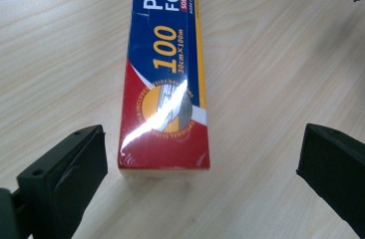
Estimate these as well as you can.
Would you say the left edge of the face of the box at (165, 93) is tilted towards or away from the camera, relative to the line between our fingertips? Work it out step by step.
Normal (right, down, forward): x=0.15, y=-0.31, z=-0.94
Line between the fingertips: x=1.00, y=0.00, z=0.00
Result: towards the camera
